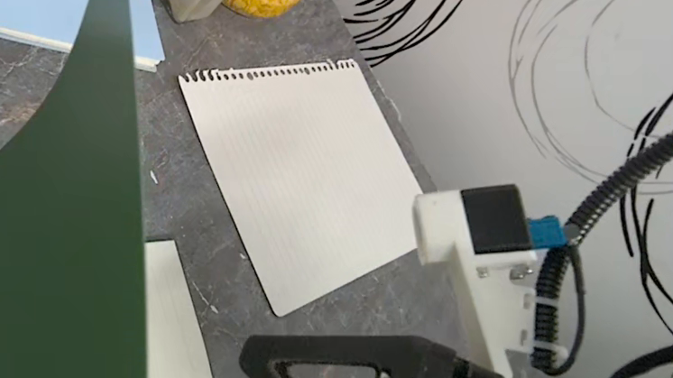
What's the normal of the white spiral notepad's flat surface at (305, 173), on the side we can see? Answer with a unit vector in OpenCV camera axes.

[0.73, -0.40, -0.56]

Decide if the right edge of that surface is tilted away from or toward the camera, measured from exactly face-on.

Away.

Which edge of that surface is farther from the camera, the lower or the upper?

Upper.

